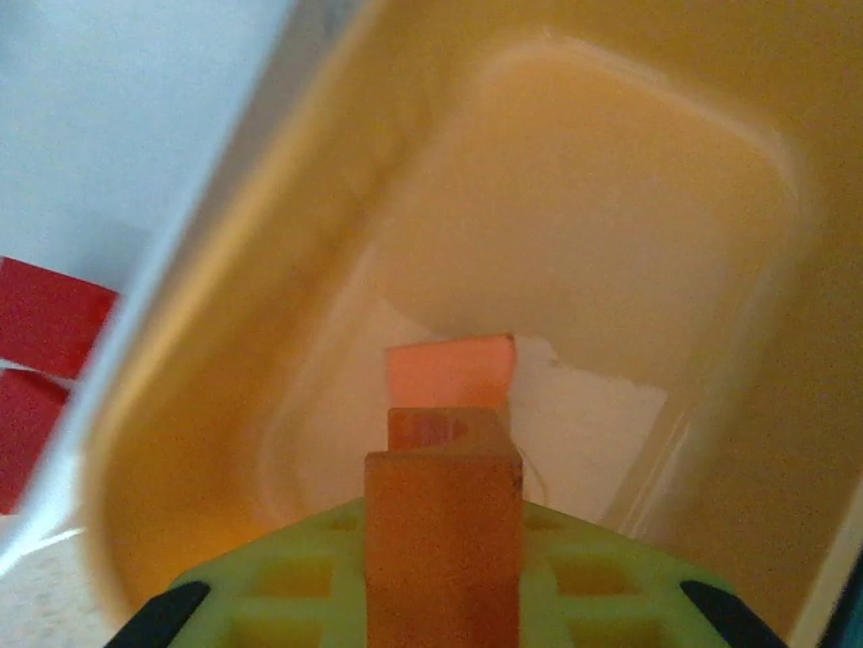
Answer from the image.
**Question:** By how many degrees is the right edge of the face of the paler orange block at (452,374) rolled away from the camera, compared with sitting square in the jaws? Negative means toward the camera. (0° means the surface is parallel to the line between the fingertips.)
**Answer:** -5

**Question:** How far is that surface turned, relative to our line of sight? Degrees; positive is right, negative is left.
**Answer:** -3

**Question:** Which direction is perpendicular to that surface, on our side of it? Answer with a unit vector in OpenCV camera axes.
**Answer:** x=-0.10, y=-0.19, z=-0.98

